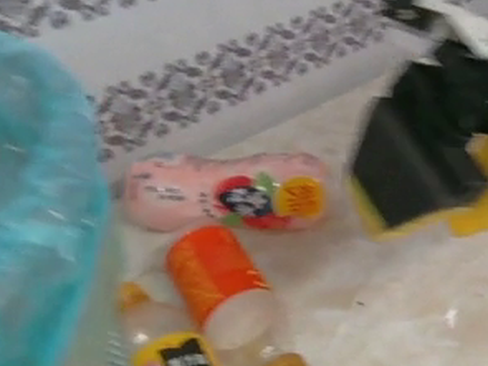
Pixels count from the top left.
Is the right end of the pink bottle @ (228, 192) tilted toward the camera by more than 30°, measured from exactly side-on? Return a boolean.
False

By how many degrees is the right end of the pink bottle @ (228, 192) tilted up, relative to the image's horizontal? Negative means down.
1

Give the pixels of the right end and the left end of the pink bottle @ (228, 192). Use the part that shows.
(326, 190) and (123, 194)

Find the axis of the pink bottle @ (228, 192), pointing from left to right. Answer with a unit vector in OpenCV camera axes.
x=0.96, y=-0.02, z=-0.30

